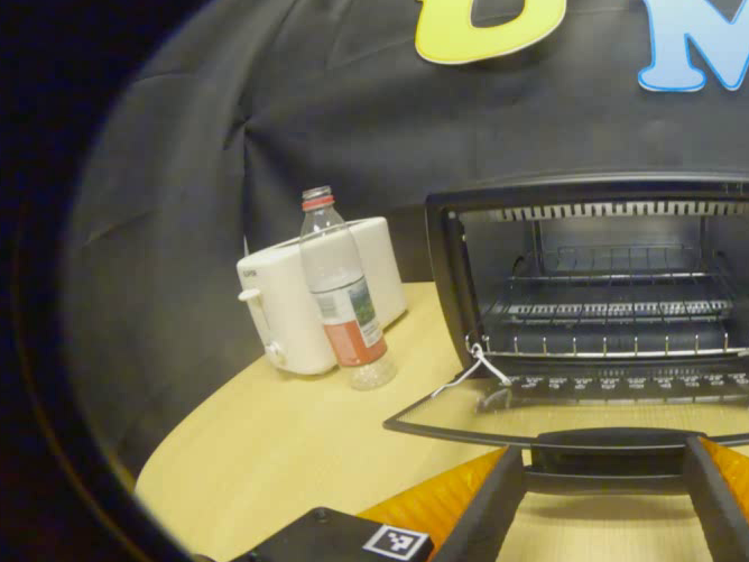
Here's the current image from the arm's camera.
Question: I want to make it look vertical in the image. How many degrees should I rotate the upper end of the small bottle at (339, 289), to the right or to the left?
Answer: turn it 17 deg right

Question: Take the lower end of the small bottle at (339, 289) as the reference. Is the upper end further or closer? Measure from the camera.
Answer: closer

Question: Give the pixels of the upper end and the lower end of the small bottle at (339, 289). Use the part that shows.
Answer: (317, 187) and (378, 386)

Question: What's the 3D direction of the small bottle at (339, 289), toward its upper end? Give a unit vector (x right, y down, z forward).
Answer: [-0.25, -0.94, -0.21]

